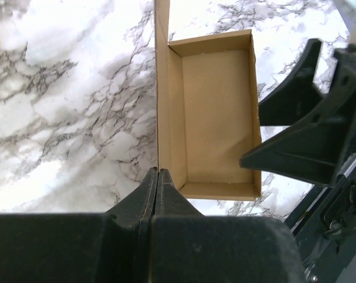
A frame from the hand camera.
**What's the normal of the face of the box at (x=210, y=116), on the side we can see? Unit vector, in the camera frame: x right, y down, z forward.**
[-0.23, 0.13, -0.96]

